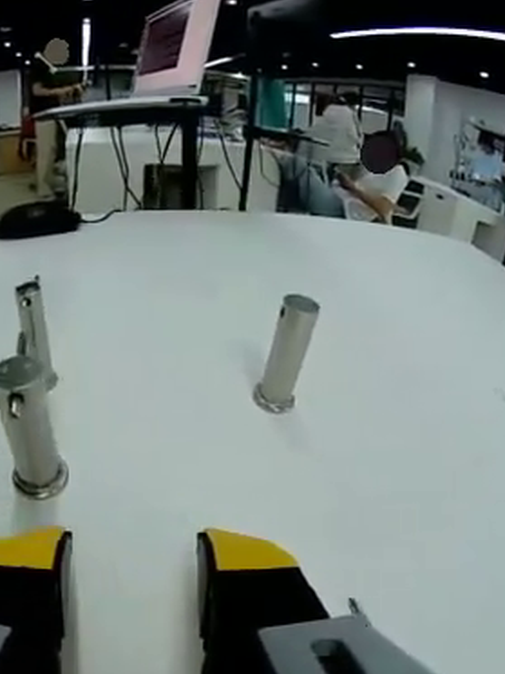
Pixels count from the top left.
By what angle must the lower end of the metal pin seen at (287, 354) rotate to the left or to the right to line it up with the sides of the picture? turn it right by 16 deg
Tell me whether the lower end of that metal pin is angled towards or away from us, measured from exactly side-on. away
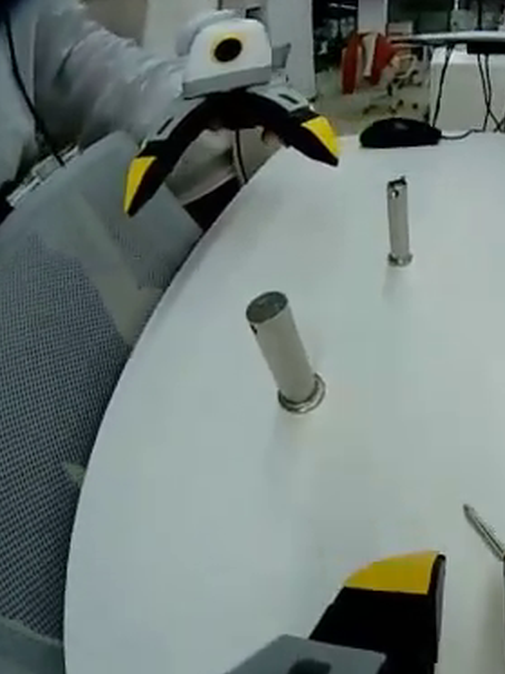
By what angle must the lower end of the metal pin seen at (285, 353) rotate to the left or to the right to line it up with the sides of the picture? turn it left by 22 deg
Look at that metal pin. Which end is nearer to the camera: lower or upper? upper
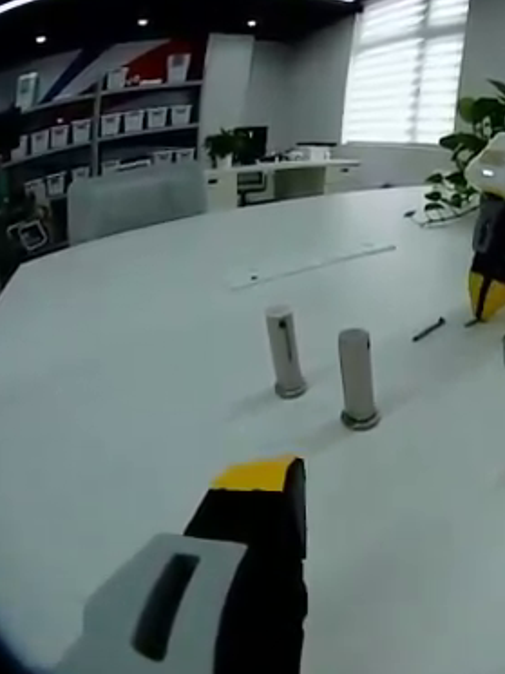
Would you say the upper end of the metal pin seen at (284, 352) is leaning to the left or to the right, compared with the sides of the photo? left
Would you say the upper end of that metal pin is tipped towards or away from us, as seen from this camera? towards
